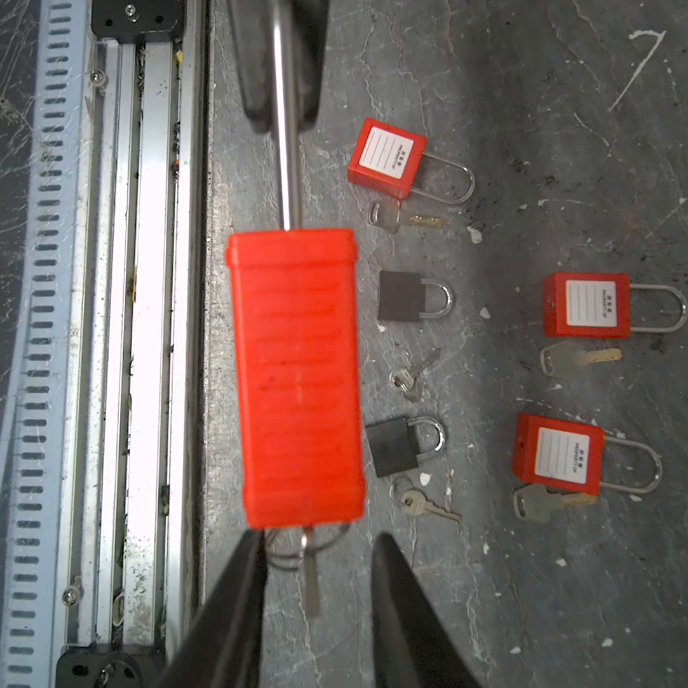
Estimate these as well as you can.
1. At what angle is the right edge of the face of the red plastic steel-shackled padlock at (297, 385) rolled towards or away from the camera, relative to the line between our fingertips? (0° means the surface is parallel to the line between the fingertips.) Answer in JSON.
{"direction": "away", "degrees": 3}
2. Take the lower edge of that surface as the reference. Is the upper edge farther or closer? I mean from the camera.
Closer.
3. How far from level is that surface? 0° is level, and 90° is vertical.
15 degrees.
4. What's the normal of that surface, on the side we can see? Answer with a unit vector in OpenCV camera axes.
(0.12, 0.20, -0.97)
